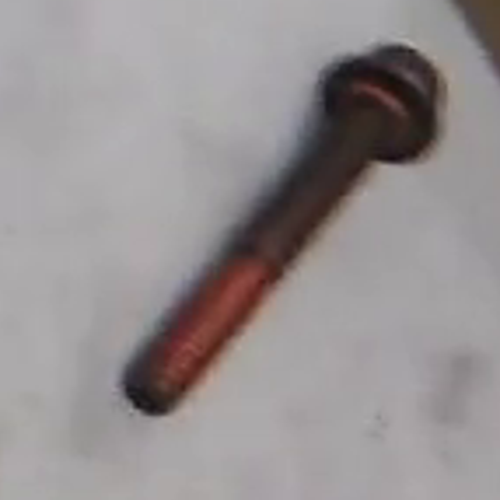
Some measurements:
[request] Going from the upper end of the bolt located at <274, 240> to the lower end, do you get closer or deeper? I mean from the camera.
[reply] Closer.
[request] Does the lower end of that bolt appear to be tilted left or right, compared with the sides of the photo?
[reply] Left.
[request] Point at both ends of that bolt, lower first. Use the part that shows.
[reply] <139, 408> and <422, 55>
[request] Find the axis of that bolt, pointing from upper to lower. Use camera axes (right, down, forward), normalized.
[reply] [-0.50, 0.64, -0.58]
